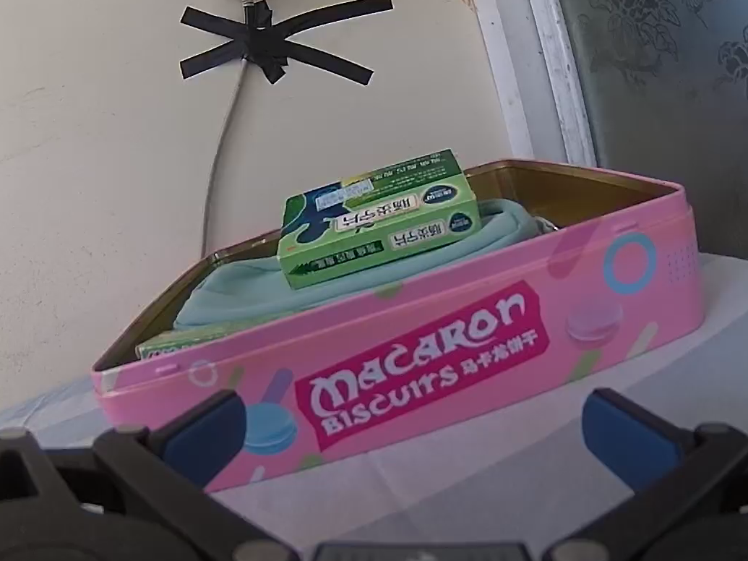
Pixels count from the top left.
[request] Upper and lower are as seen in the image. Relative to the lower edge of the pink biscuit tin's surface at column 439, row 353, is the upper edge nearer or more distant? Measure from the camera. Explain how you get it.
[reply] Normal (right, down, forward): [0.07, 0.24, -0.97]
Result: Nearer
